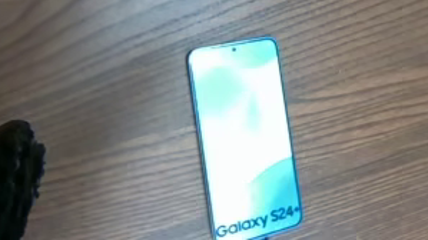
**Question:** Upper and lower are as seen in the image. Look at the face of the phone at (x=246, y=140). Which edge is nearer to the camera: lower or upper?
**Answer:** the upper edge

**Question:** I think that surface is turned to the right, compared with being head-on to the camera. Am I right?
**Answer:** yes

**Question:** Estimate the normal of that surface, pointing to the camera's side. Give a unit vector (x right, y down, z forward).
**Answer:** x=0.19, y=0.19, z=-0.96

